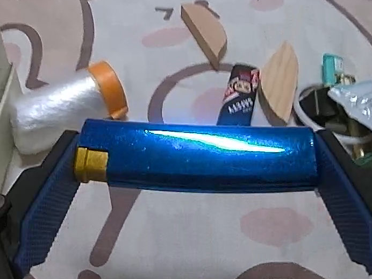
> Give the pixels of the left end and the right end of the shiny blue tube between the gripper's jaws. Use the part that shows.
(78,151) and (317,158)
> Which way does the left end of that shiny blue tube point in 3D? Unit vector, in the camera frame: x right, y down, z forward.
[-1.00, -0.04, 0.01]
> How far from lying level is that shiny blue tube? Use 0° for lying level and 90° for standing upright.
2 degrees.
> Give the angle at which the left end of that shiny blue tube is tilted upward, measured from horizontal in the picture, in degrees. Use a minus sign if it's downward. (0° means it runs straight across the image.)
2
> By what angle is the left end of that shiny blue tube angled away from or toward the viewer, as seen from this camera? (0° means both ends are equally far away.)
2 degrees toward.
